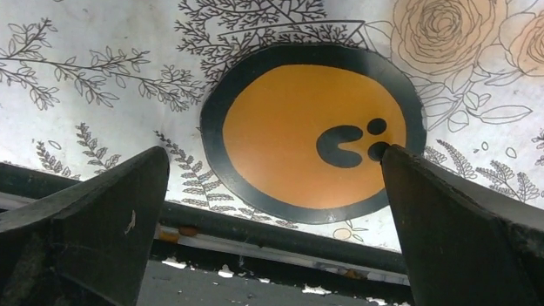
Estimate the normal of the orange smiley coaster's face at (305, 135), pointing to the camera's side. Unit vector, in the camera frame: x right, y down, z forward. x=0.03, y=0.57, z=-0.82
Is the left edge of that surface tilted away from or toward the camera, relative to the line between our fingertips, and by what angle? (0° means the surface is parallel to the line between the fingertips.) 3 deg toward the camera
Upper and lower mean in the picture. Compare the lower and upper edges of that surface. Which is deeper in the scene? the lower edge
